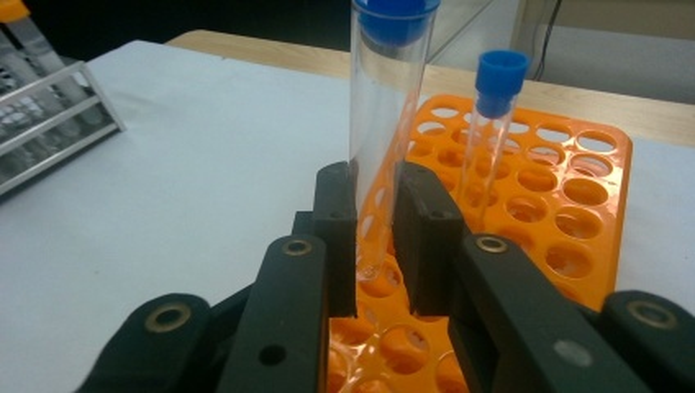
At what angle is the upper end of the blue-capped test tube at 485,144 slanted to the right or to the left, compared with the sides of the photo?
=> right by 11 degrees
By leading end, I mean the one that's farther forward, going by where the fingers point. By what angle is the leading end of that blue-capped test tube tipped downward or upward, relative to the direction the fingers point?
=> down by 62 degrees
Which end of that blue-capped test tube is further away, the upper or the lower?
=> lower
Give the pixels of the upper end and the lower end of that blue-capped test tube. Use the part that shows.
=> 504,51 and 468,230
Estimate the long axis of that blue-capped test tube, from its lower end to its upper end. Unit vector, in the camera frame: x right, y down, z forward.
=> (-0.12, -0.69, -0.72)
